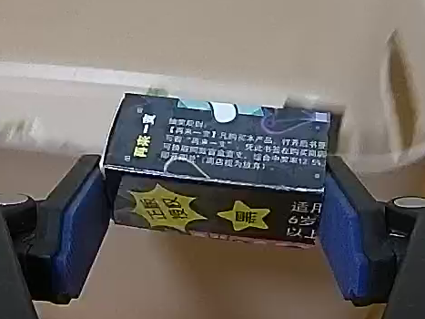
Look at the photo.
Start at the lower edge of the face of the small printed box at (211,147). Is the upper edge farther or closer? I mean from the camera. Farther.
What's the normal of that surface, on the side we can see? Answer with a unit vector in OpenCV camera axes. (0.02, -0.60, -0.80)
